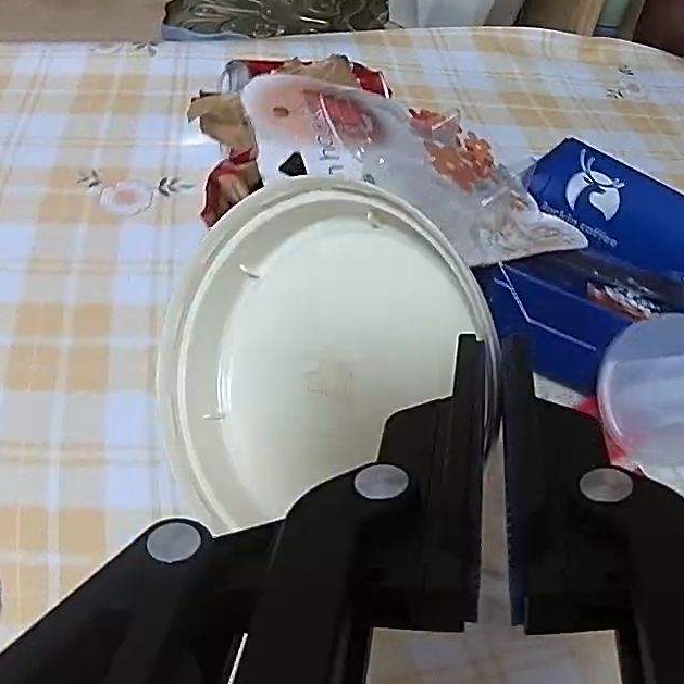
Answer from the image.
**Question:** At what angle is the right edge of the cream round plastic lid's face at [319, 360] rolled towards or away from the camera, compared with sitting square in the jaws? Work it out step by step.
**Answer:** Normal (right, down, forward): x=-0.28, y=-0.07, z=-0.96
Line between the fingertips: x=0.98, y=0.03, z=-0.20
Result: 5 degrees towards the camera

